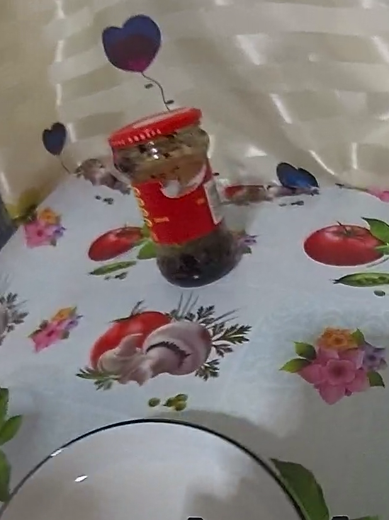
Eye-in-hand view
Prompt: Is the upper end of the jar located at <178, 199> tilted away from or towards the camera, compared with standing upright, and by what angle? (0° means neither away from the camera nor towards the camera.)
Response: away by 1°

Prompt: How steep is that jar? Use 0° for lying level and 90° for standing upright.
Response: 88°

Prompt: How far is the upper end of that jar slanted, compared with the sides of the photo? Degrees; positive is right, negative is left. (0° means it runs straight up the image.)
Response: -21

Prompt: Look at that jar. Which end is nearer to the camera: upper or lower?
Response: upper

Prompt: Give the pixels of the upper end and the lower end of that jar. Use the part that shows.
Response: <147, 117> and <209, 282>

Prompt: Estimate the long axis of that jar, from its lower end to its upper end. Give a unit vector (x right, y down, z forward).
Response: (-0.32, -0.82, -0.48)

